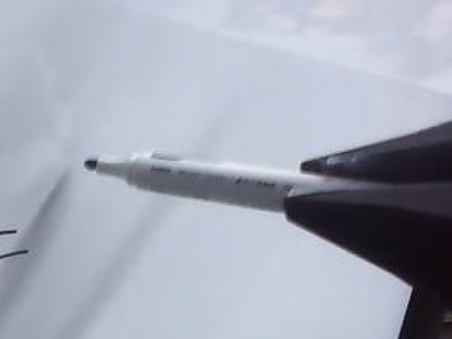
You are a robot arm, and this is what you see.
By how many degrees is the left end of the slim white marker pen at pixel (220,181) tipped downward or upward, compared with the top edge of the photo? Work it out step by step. Ends: left (83,168); right (370,195)
Result: 5 deg upward
